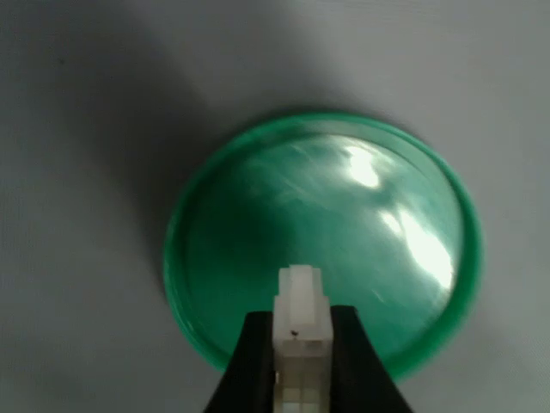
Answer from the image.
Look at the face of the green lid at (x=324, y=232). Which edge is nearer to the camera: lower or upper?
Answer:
the upper edge
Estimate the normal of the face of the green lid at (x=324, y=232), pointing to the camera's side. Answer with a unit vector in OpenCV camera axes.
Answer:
x=-0.01, y=0.38, z=-0.93
